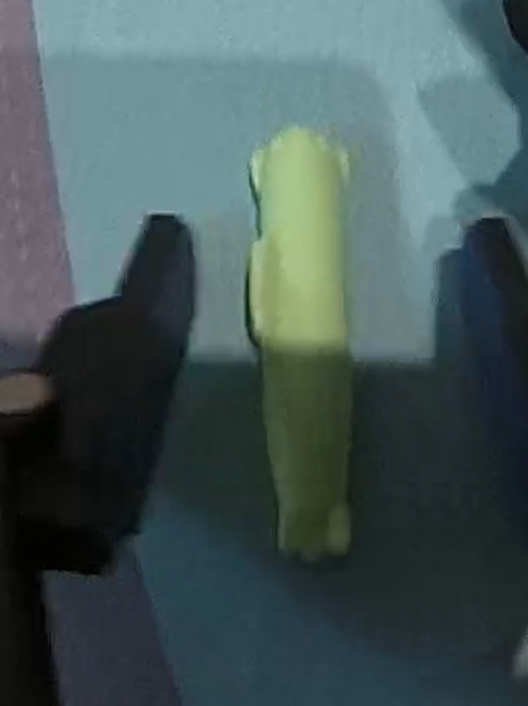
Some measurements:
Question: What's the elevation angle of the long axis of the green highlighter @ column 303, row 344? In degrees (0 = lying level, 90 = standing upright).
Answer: 3 degrees

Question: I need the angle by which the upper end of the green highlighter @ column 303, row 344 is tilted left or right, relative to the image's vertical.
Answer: Left by 2 degrees

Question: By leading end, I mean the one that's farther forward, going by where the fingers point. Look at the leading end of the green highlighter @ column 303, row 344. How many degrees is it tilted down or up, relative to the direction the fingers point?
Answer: Up by 44 degrees

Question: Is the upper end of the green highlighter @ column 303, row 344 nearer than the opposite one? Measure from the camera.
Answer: No

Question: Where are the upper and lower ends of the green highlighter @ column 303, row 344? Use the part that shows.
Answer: column 295, row 126 and column 313, row 560

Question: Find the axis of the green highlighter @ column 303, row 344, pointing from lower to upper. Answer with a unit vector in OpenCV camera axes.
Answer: [-0.02, -0.99, 0.15]

